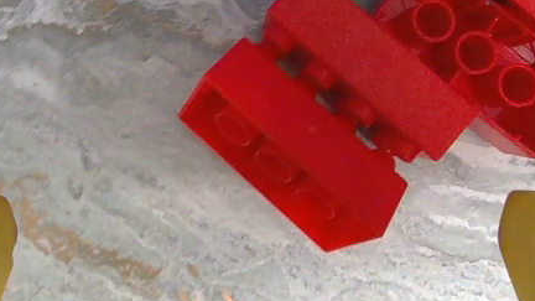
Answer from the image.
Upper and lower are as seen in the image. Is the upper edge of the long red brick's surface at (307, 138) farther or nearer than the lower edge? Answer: farther
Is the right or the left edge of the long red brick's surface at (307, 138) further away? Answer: right
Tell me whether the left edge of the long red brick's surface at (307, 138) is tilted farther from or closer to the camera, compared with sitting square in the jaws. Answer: closer
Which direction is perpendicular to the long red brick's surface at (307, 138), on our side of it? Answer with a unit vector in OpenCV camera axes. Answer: (0.27, -0.15, -0.95)
